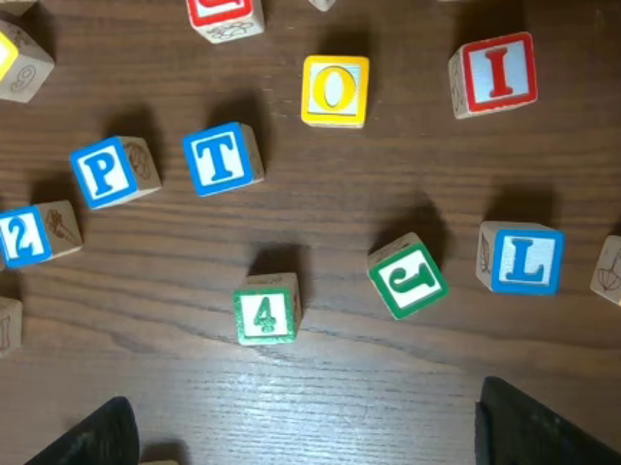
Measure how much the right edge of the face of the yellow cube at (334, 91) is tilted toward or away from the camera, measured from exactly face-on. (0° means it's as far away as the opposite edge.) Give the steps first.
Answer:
Normal (right, down, forward): x=-0.11, y=0.15, z=-0.98
Result: 3° toward
